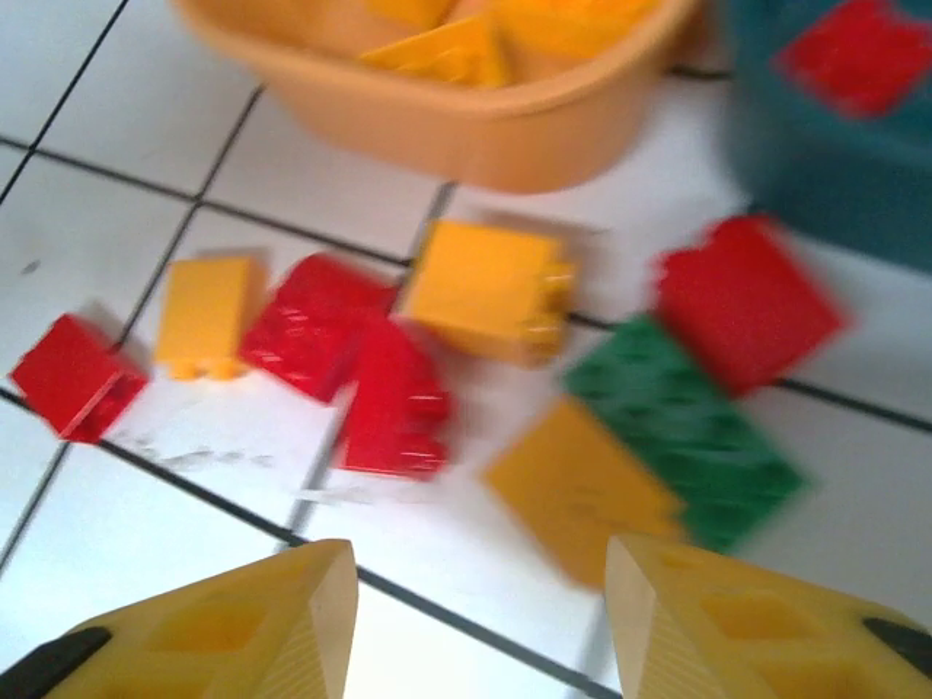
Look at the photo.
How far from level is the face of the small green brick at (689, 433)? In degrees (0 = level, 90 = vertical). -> 1 degree.
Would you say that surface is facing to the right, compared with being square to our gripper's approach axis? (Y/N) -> N
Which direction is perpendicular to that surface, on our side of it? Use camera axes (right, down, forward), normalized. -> (-0.19, -0.29, -0.94)
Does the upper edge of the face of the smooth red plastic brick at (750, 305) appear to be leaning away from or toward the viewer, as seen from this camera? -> Away from the viewer.
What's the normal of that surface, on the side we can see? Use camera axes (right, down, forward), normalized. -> (-0.22, -0.27, -0.94)
